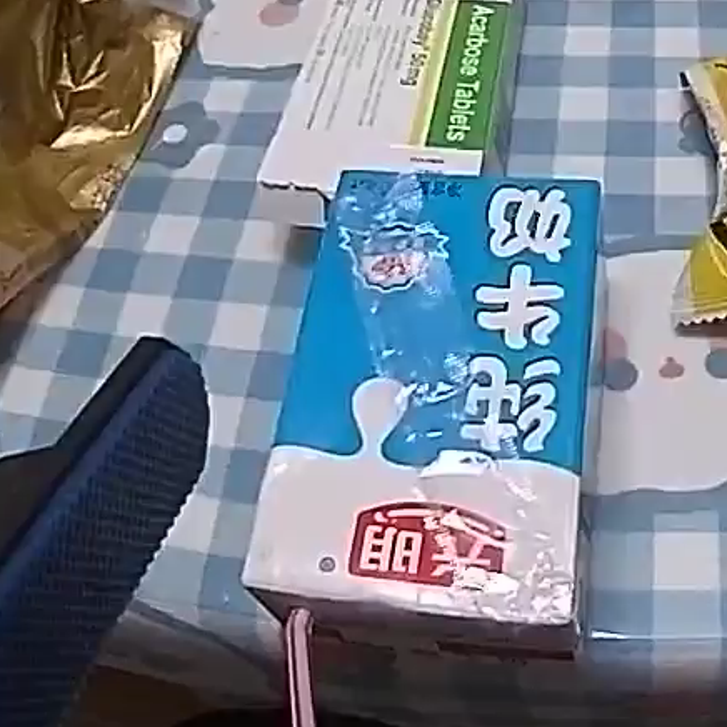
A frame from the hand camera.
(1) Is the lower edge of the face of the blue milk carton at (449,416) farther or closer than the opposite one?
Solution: Closer
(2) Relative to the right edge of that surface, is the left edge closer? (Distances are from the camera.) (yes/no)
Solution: No
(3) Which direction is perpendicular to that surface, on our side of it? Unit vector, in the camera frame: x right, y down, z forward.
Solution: [-0.21, -0.50, -0.84]
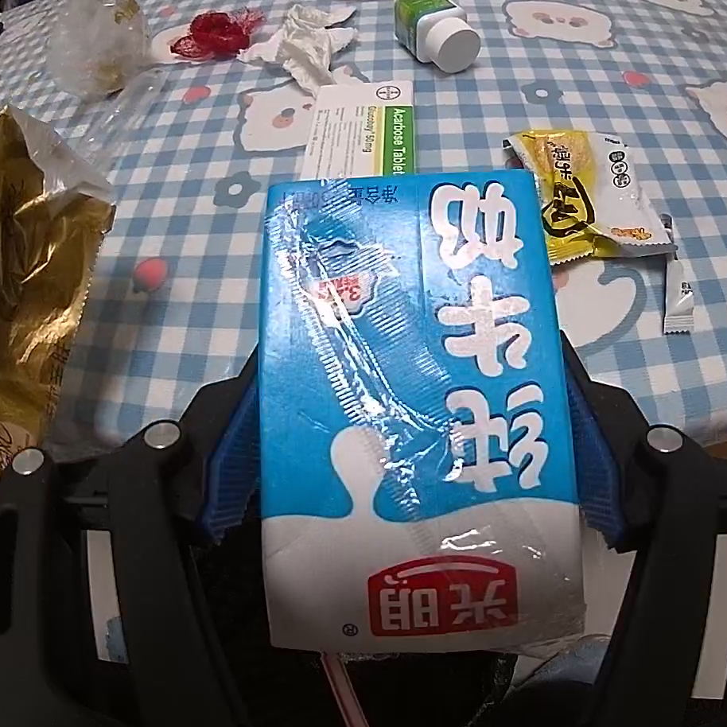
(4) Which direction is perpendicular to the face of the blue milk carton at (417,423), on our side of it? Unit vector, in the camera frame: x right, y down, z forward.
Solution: [-0.11, -0.20, -0.97]
